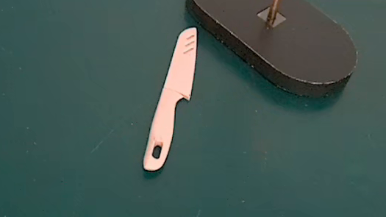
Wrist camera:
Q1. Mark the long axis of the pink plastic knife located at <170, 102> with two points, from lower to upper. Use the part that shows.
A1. <149, 171> and <193, 27>

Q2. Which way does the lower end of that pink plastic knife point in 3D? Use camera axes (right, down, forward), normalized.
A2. (-0.20, 0.66, -0.72)

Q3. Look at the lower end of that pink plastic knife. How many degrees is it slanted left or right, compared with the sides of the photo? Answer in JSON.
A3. {"direction": "left", "degrees": 17}

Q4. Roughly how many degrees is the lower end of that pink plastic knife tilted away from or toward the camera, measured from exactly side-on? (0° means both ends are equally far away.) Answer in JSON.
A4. {"direction": "toward", "degrees": 47}

